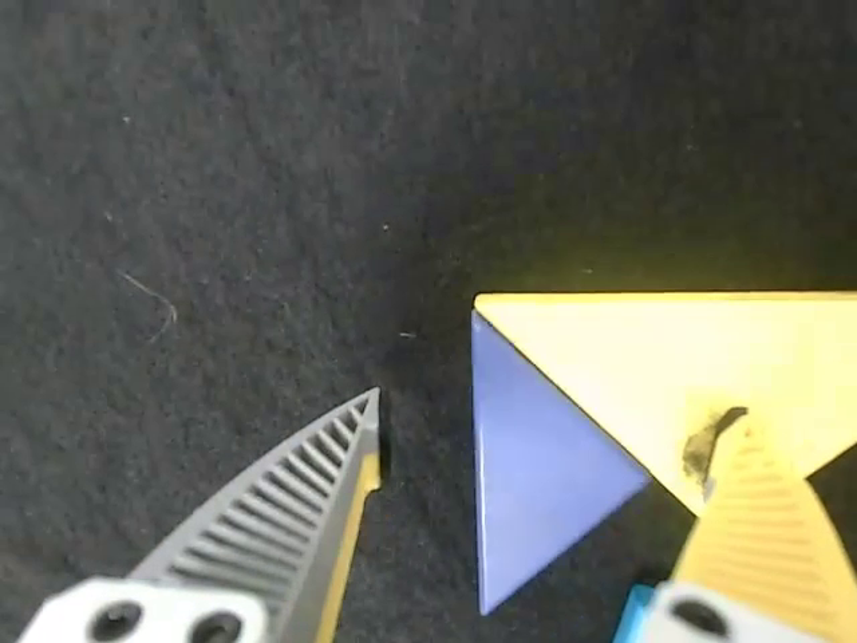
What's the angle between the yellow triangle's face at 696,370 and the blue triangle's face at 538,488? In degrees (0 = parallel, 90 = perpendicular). 5°.
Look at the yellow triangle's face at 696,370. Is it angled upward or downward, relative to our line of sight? Downward.
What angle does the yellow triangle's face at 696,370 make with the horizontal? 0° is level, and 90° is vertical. 2°.
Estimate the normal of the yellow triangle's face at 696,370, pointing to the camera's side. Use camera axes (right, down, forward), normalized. (-0.15, 0.31, -0.94)
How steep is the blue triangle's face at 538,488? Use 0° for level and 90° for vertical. 3°.
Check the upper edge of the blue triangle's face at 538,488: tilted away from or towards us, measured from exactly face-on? Towards us.
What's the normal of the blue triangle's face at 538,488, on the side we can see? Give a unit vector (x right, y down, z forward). (-0.07, 0.30, -0.95)
